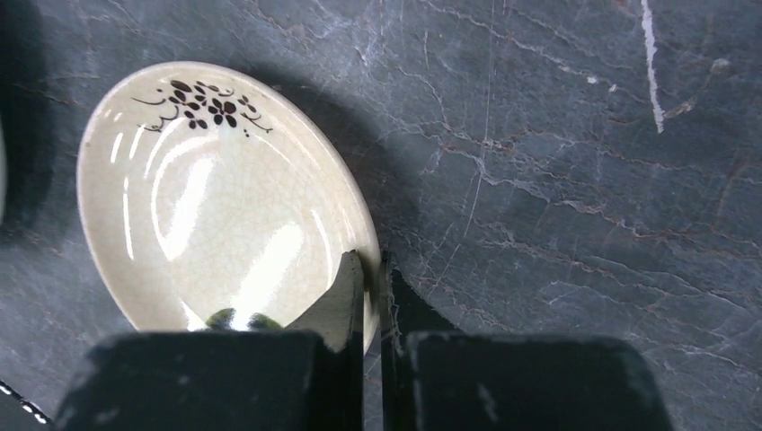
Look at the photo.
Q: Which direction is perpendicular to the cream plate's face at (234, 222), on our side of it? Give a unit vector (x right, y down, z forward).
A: [-0.26, 0.32, -0.91]
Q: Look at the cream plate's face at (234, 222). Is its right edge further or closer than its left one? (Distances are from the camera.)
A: closer
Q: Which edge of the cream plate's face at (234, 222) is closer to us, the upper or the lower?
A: upper
